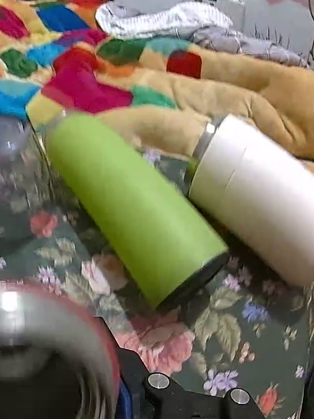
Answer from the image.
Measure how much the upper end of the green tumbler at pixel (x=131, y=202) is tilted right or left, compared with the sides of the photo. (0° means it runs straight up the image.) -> 39° left
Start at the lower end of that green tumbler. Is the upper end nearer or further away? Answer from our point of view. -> further away
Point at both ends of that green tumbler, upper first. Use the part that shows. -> (x=56, y=121) and (x=196, y=292)
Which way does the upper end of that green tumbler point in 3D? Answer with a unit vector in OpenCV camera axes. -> (-0.60, -0.69, 0.40)
